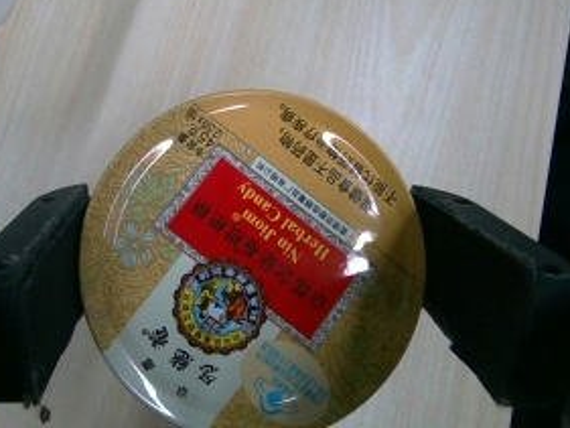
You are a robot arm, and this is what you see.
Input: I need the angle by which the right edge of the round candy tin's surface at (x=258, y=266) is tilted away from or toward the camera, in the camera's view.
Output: Away by 9 deg.
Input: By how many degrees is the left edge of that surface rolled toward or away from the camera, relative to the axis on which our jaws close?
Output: Toward by 2 deg.
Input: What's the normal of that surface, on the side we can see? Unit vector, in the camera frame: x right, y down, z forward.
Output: x=0.21, y=0.00, z=-0.98
